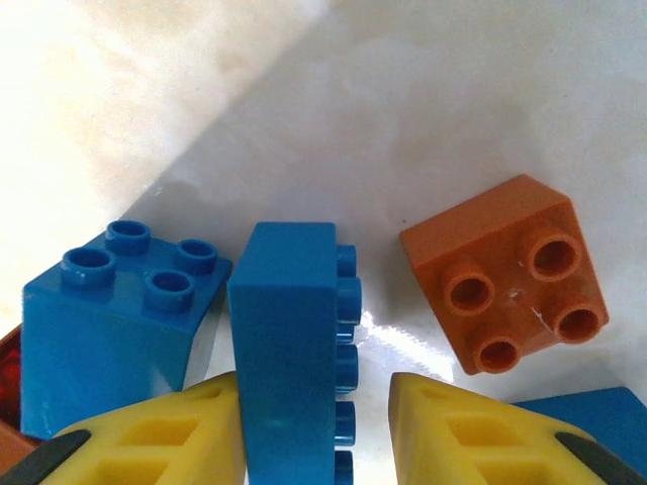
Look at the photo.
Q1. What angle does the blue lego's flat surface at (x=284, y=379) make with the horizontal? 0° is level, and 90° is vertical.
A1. 2°

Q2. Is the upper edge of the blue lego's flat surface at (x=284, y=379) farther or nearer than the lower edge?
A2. nearer

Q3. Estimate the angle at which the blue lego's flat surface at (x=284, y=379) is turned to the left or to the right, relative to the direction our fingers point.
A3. to the left by 2°

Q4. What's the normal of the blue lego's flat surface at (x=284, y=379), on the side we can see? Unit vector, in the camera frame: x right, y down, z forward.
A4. x=-0.03, y=0.36, z=-0.93

